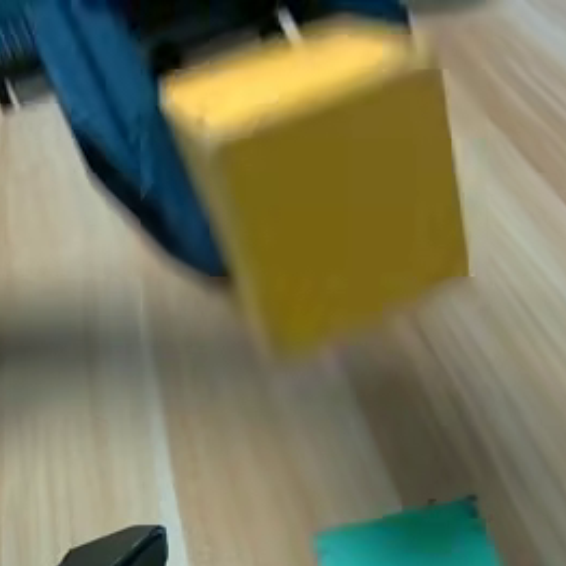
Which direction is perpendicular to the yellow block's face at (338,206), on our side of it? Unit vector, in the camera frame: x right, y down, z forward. [0.29, 0.30, -0.91]
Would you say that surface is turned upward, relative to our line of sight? nope
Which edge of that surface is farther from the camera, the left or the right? the right edge
